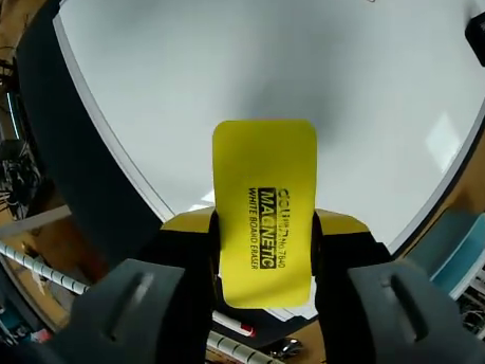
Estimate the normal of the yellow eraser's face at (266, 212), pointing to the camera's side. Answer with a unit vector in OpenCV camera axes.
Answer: (-0.08, 0.16, -0.98)
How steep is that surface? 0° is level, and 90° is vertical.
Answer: 3°.
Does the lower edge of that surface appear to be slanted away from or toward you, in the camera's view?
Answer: Away from me.
